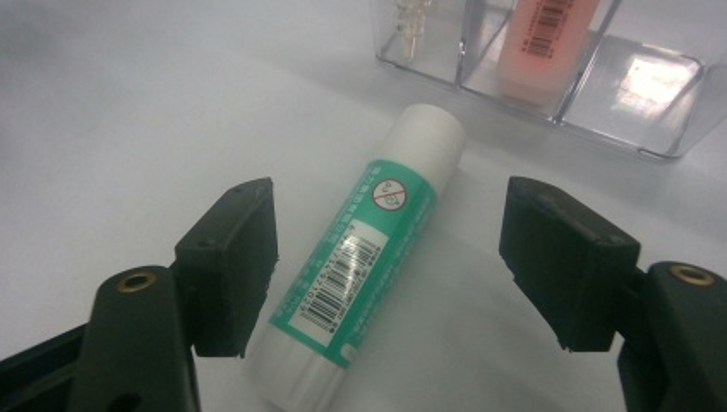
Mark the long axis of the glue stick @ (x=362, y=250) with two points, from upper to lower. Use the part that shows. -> (x=443, y=110) and (x=273, y=402)
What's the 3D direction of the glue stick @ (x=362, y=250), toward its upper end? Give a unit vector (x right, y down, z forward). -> [0.48, -0.79, 0.38]
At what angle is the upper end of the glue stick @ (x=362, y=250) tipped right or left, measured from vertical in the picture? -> right by 30 degrees
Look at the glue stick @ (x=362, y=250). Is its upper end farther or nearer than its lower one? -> farther
